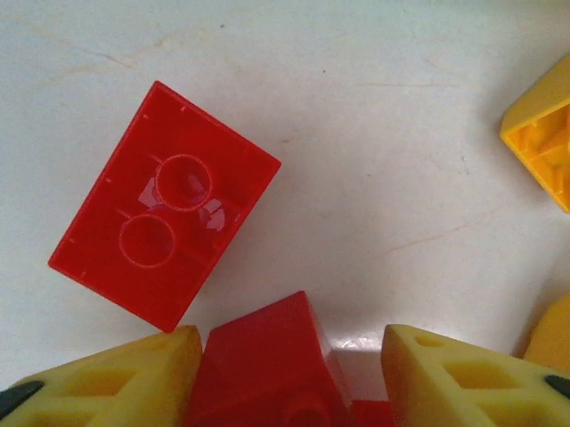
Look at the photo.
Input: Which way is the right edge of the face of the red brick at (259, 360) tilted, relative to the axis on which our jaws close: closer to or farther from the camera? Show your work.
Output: Normal (right, down, forward): [-0.40, -0.90, -0.18]
Line between the fingertips: [1.00, -0.02, -0.02]
Result: Closer to the camera.
